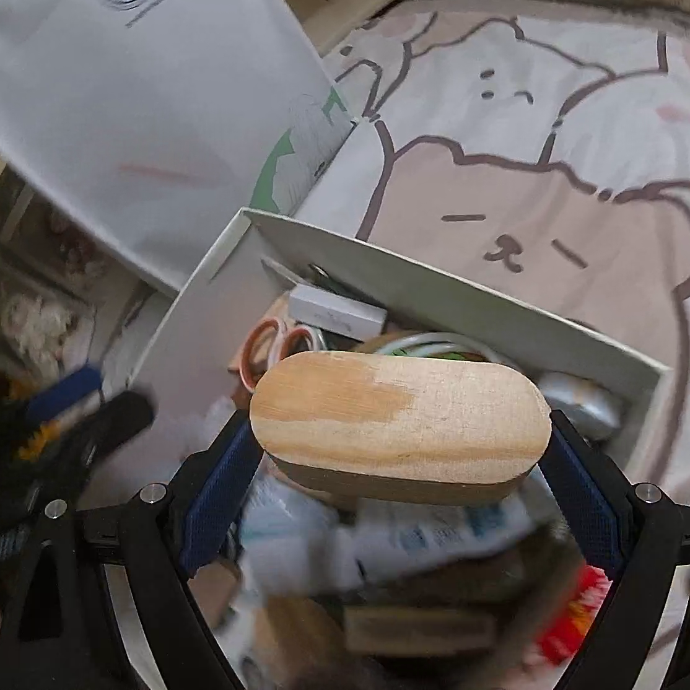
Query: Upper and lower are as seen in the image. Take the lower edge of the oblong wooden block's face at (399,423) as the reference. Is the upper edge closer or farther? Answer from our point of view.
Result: farther
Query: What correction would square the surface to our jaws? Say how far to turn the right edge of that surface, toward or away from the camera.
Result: turn it 2 deg away from the camera
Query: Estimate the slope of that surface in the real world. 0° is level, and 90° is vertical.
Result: 24 deg
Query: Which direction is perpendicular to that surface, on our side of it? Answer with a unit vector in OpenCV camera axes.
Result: x=-0.15, y=-0.55, z=-0.82
